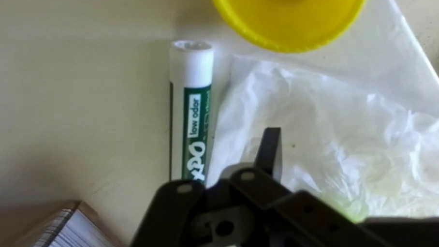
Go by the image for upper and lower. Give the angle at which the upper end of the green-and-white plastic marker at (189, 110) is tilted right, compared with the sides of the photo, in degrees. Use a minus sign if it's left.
2
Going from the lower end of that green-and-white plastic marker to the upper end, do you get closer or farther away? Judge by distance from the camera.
Closer.
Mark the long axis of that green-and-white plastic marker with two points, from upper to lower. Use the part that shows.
(191, 41) and (186, 182)
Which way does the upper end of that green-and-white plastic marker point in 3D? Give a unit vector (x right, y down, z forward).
(0.05, -0.89, -0.46)
